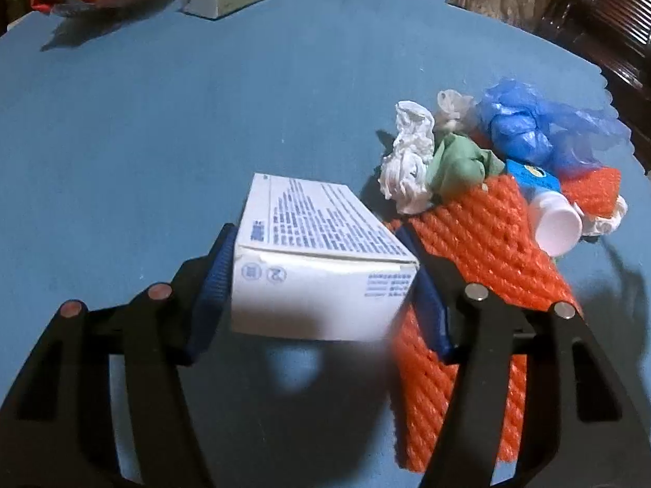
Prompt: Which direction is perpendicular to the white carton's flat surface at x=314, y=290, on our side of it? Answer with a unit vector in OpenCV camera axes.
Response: (0.09, 0.40, -0.91)

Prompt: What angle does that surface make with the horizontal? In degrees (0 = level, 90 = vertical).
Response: 51 deg

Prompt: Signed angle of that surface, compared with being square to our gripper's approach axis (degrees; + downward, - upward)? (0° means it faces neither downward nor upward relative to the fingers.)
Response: -8

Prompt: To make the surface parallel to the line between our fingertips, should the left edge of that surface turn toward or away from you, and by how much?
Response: Turn it 4 deg away from me

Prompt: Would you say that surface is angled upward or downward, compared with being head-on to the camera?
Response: Downward

